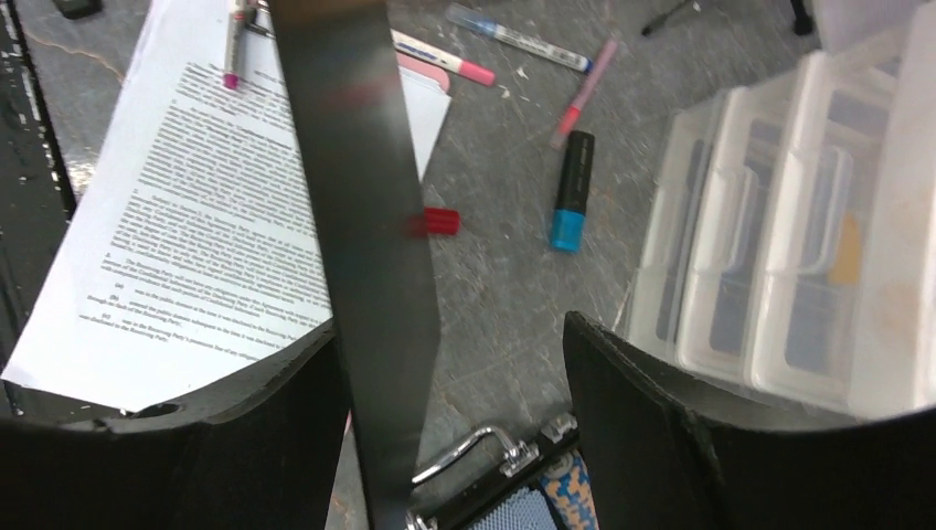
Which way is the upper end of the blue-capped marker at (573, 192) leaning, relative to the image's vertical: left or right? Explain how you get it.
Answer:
Ends: upper (582, 131); lower (564, 251)
Result: right
